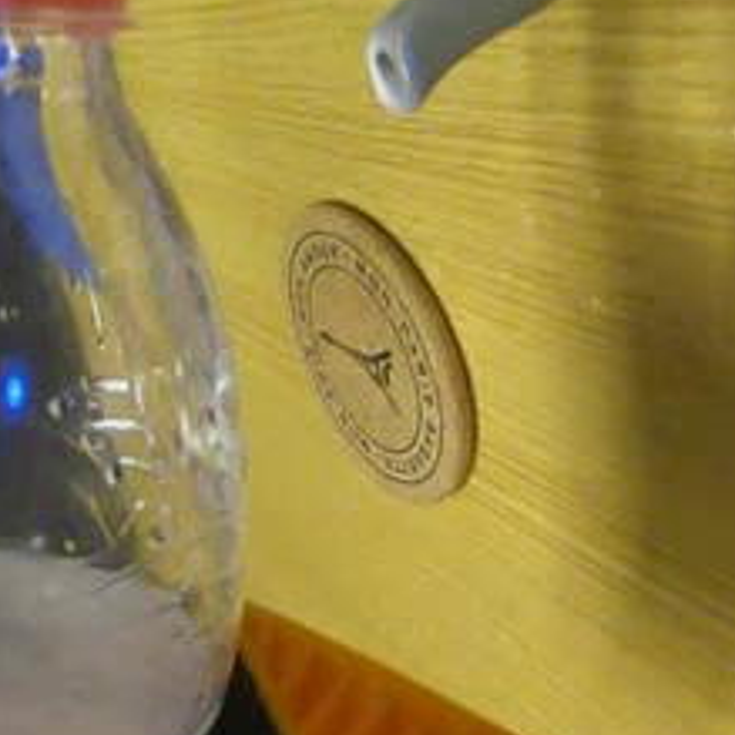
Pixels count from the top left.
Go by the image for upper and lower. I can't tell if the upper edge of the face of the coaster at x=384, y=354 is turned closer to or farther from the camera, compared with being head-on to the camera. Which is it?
Closer
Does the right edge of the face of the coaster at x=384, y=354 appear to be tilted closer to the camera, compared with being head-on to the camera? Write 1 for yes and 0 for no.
1
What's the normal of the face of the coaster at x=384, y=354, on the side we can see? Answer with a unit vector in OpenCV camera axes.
[-0.85, 0.36, -0.38]
